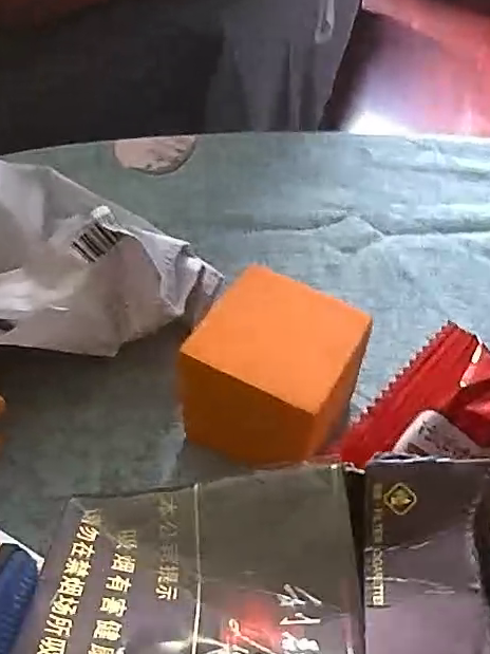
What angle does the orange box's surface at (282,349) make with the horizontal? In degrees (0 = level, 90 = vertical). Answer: 2°.
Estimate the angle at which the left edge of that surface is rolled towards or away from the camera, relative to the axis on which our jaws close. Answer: 3° towards the camera.
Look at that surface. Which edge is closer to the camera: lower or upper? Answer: The lower edge.
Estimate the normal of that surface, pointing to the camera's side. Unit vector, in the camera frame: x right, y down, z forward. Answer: (0.05, -0.67, -0.74)
